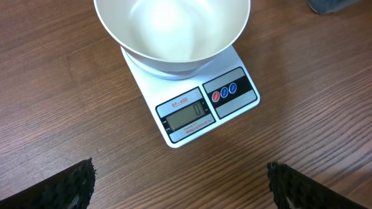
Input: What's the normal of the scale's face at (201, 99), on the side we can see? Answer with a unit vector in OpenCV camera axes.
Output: (0.15, -0.14, -0.98)
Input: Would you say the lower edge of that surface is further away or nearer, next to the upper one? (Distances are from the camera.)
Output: Nearer.
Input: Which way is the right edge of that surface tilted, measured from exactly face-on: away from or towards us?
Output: Away.
